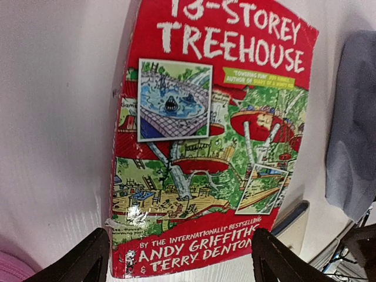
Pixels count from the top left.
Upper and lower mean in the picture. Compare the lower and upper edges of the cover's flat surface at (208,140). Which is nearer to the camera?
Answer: upper
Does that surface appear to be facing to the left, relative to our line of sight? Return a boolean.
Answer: false
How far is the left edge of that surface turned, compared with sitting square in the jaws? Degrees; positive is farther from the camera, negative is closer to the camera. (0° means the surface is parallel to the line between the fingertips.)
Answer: -21
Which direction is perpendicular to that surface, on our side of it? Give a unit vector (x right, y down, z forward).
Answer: [0.38, 0.26, -0.89]
